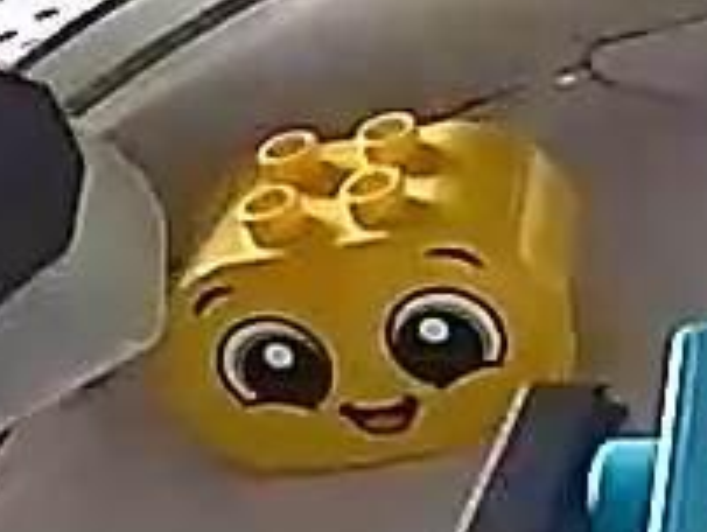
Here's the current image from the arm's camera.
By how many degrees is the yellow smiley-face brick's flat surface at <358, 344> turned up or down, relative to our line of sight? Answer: Down by 33°
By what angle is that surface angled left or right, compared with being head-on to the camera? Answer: Left by 10°
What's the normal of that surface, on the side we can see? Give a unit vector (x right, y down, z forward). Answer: x=-0.15, y=0.51, z=-0.85
